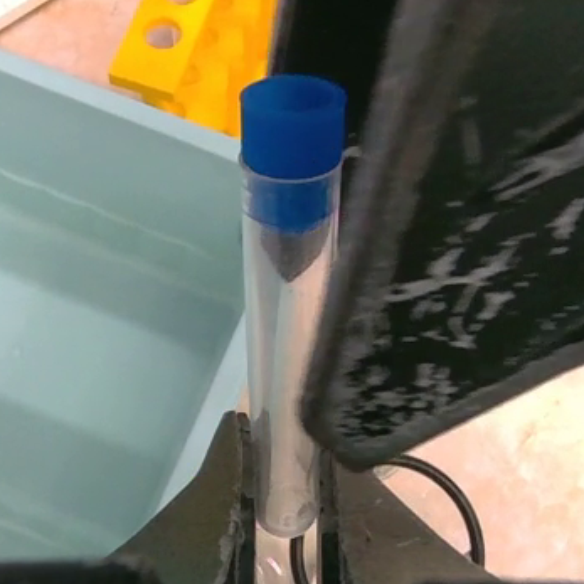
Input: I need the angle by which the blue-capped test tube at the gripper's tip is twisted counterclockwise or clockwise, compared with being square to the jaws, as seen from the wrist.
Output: Clockwise by 3 degrees
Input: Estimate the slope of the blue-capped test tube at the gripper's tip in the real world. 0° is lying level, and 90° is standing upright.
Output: 56 degrees
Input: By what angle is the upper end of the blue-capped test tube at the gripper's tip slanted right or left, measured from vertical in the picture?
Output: Right by 3 degrees
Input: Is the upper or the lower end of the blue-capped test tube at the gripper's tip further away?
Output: The lower end
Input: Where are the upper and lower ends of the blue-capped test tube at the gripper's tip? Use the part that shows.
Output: <295, 76> and <273, 537>
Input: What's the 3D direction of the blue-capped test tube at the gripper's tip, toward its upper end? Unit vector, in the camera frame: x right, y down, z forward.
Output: (0.04, -0.81, -0.58)
